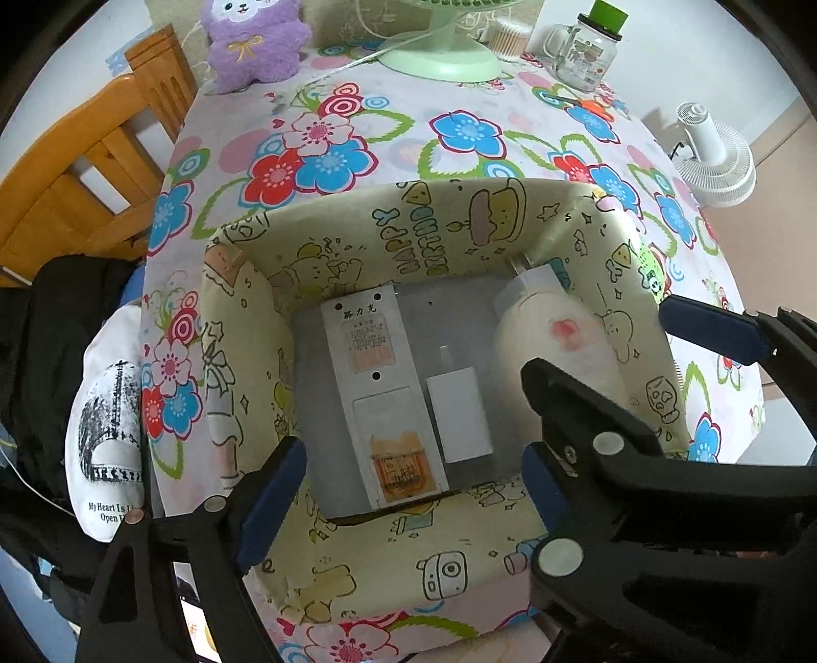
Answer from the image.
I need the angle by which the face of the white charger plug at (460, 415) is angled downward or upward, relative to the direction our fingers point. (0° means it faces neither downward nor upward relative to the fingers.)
up by 26 deg
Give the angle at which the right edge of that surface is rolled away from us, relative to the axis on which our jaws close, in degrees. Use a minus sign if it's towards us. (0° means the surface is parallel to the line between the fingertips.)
-4
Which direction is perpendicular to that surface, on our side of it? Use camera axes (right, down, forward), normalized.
(-0.06, -0.25, -0.97)
